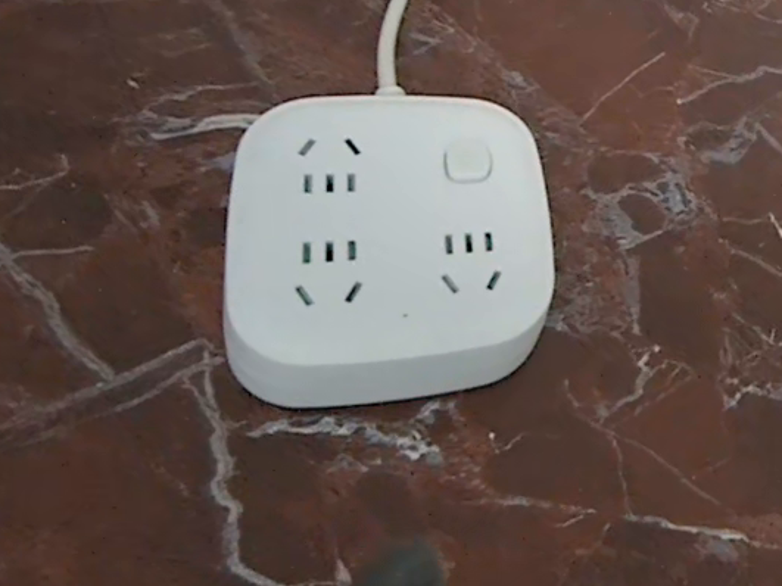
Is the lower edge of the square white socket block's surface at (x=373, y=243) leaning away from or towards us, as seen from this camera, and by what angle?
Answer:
32 degrees towards us
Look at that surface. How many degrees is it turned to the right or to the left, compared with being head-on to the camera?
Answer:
3 degrees to the right
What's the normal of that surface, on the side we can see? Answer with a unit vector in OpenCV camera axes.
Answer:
x=0.06, y=-0.50, z=-0.87
